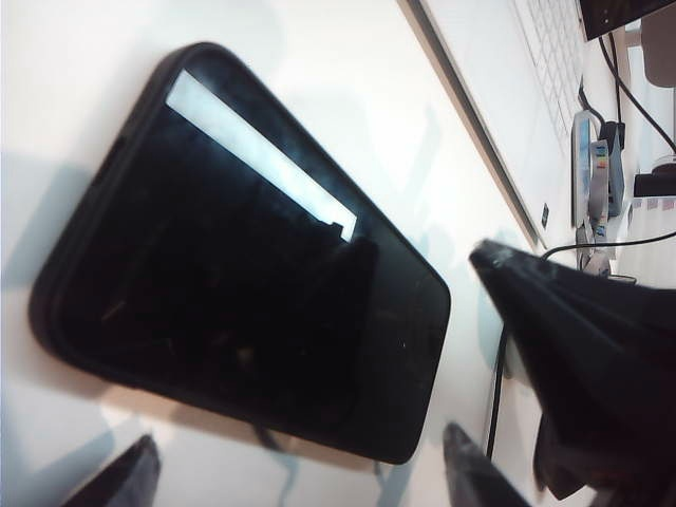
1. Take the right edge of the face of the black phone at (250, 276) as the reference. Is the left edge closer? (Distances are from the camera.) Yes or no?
yes
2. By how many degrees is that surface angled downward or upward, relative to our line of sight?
downward by 7°
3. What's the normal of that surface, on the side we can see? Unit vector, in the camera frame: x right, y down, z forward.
(0.79, 0.06, -0.62)
